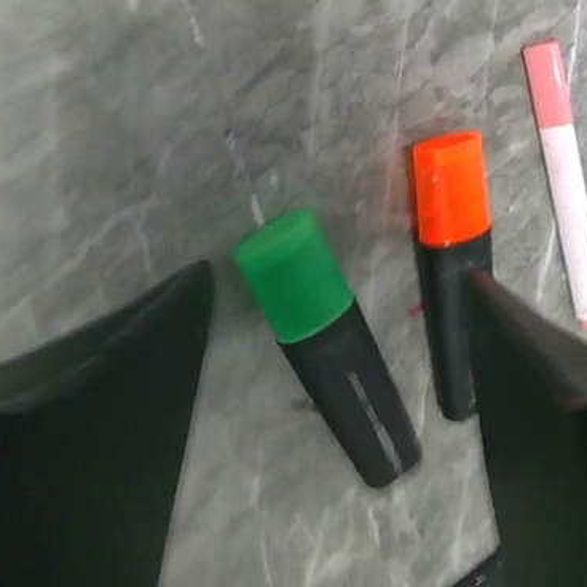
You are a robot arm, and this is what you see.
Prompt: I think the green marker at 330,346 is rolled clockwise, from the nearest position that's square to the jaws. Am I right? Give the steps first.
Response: Ends: upper 266,222; lower 400,478
Axis, lower to upper (right, down, forward): (-0.42, -0.78, -0.48)
Fingers: (0.08, -0.85, 0.52)
Result: No.

